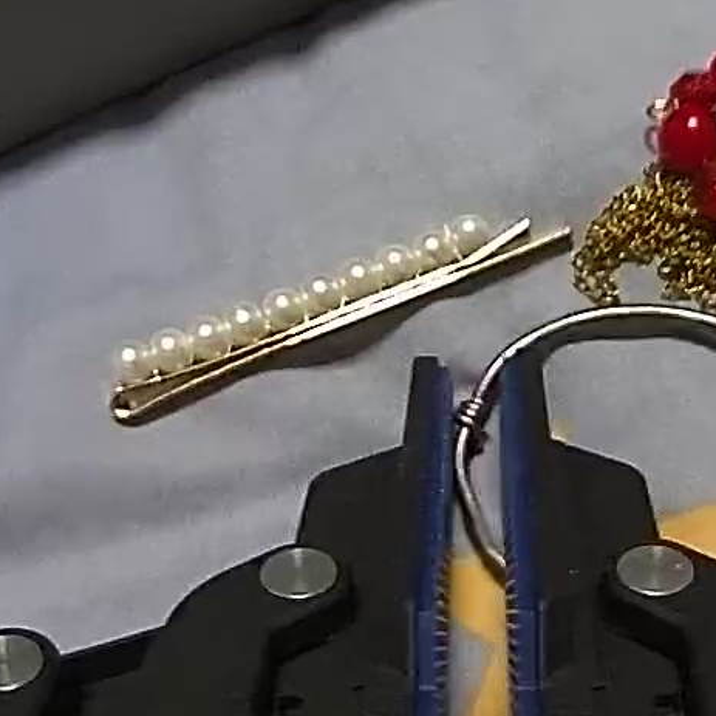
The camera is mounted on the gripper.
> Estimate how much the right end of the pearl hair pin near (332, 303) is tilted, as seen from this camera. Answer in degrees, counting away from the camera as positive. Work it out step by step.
Ends: right (559, 210); left (104, 392)
Axis, left to right (right, down, forward): x=0.92, y=-0.38, z=0.05
Result: 3
